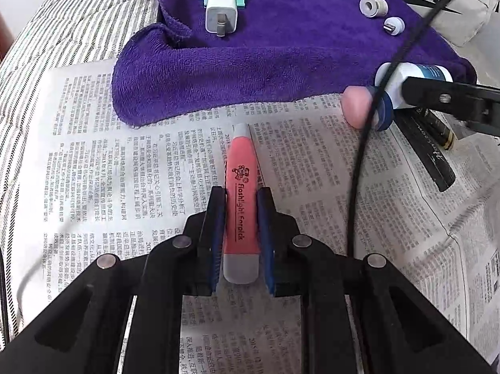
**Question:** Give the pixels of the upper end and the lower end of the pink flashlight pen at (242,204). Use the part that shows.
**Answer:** (243,124) and (240,284)

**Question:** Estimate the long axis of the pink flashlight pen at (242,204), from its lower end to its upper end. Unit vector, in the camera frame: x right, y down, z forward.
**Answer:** x=0.00, y=-0.95, z=0.31

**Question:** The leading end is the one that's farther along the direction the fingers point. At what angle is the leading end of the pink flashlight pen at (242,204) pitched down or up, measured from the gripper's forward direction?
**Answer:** 44° up

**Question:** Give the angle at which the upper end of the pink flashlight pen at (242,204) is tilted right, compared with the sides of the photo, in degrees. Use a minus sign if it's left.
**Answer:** 1

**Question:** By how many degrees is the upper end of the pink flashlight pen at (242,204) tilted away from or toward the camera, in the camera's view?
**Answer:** 16° away

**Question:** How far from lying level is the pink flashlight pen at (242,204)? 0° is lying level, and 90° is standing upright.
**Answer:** 3°

